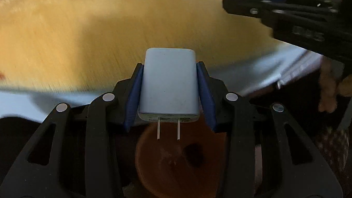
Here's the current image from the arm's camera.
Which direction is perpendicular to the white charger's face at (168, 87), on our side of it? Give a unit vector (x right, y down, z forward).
(0.07, -0.36, -0.93)

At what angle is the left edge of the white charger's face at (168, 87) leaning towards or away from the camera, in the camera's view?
Towards by 2 degrees.

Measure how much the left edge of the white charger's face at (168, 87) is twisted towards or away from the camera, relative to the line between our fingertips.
Towards by 2 degrees.

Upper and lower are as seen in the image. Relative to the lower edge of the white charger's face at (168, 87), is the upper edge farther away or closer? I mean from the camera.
Farther away.

